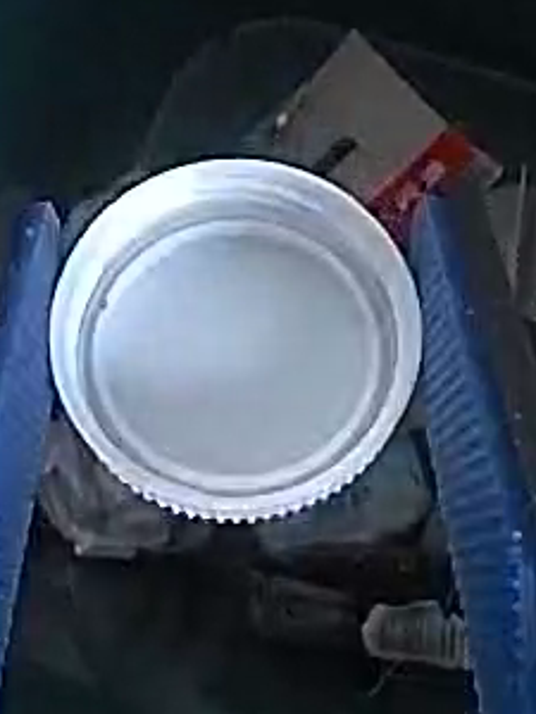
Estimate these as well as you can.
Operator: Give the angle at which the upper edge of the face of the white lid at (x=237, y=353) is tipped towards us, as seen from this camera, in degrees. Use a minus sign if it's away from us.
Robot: -3
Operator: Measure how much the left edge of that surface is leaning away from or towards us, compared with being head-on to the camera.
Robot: Away from us by 6°.
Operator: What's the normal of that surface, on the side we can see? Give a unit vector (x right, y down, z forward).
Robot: x=-0.09, y=-0.06, z=-0.99
